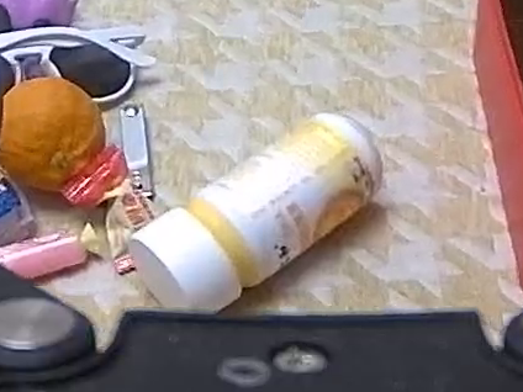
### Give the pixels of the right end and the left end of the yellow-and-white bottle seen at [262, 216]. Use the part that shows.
[372, 138] and [149, 291]

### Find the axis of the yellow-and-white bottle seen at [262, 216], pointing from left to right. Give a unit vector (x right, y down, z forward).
x=0.76, y=-0.53, z=0.39

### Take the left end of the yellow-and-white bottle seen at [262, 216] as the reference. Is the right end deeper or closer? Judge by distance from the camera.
deeper

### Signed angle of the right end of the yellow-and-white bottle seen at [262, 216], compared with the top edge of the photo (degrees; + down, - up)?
-34

